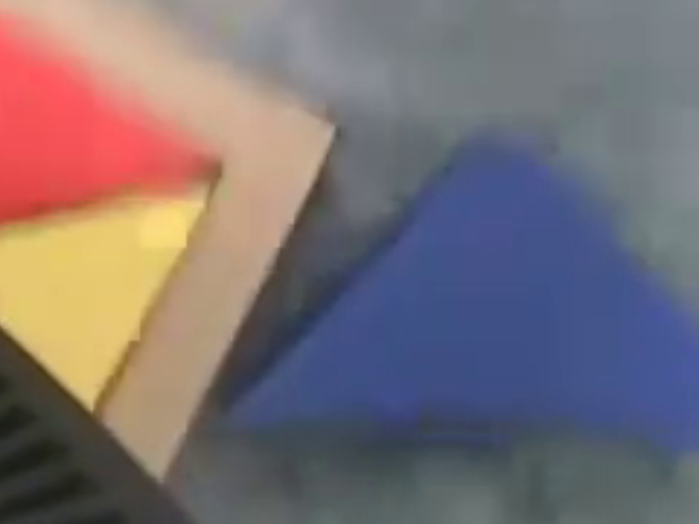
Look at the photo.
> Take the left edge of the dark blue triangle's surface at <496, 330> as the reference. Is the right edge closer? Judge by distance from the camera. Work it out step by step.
Normal (right, down, forward): (0.39, -0.02, -0.92)
Result: Nope.
